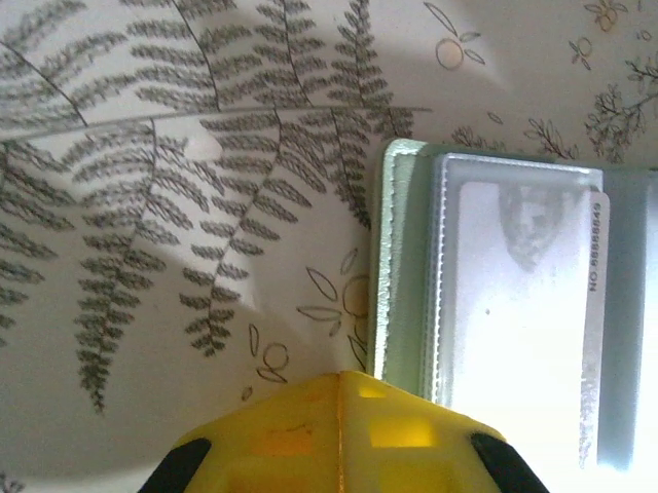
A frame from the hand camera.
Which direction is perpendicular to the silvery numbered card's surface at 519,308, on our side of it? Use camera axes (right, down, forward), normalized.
x=0.33, y=0.06, z=-0.94
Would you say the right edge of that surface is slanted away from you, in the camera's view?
yes
